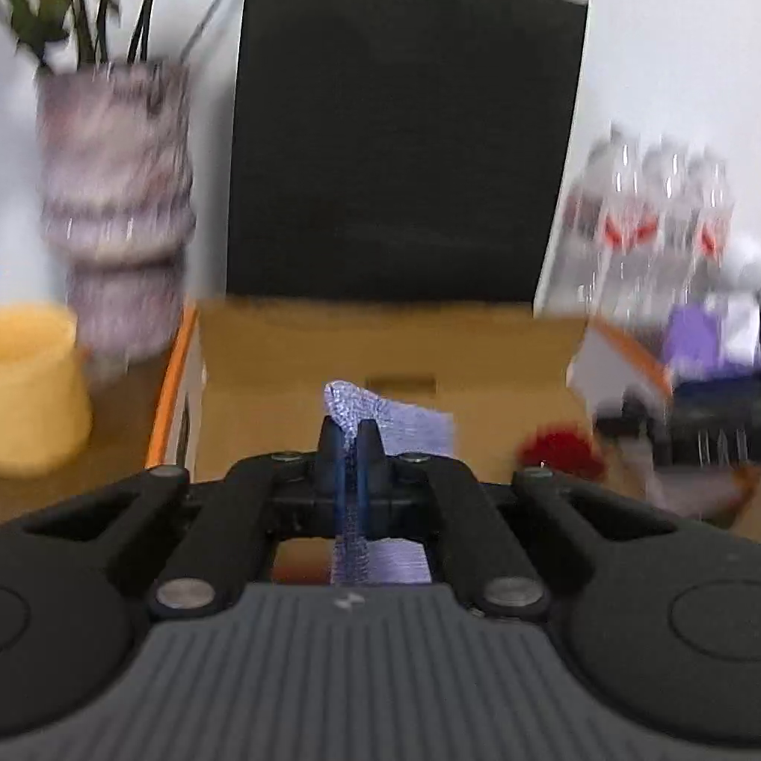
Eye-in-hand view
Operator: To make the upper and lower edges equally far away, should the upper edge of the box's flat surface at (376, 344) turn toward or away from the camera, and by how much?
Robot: turn it away from the camera by 28°
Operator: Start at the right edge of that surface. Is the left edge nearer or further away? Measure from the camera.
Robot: nearer
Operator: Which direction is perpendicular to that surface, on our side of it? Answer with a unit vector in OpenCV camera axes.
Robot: [0.19, 0.52, -0.83]
